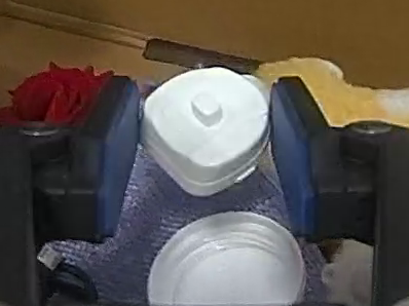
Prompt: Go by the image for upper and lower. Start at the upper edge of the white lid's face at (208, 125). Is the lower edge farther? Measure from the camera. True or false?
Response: false

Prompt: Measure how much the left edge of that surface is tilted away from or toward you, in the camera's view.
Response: toward by 5°

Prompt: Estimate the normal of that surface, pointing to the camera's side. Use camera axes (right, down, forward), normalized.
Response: [0.06, -0.58, -0.81]

